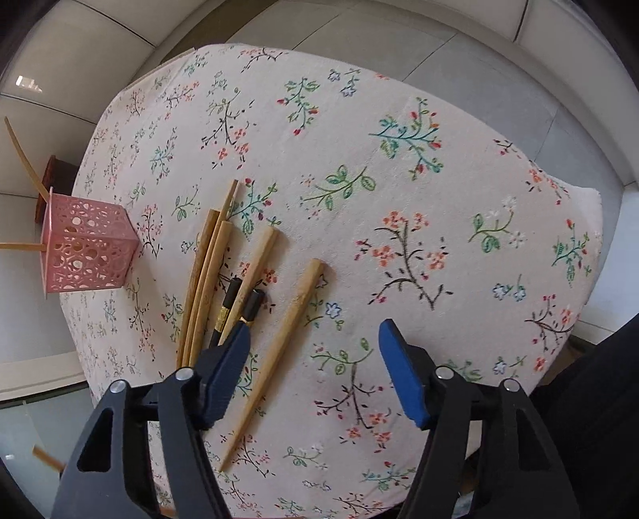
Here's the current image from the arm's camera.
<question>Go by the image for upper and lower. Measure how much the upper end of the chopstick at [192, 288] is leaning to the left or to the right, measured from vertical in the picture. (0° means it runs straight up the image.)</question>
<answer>to the right by 13 degrees</answer>
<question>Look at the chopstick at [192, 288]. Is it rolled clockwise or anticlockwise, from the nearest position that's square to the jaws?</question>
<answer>clockwise</answer>
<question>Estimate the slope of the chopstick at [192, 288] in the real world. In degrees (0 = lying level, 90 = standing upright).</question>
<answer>0 degrees</answer>
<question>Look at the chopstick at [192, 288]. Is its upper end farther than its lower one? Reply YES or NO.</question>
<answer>NO</answer>
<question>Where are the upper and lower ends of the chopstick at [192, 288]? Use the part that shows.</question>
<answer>[214, 210] and [178, 369]</answer>
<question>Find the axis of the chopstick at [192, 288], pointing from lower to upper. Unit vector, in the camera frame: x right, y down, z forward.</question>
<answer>[0.34, -0.94, -0.08]</answer>
